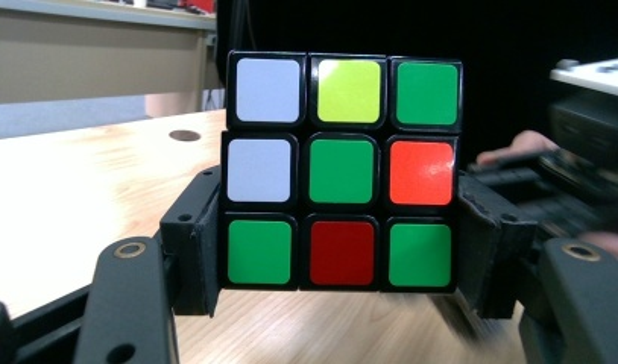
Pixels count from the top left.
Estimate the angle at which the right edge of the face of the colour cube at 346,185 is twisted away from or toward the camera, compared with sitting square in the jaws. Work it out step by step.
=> Normal (right, down, forward): x=0.03, y=0.04, z=-1.00
Line between the fingertips: x=1.00, y=0.00, z=0.04
Result: 1 degree toward the camera
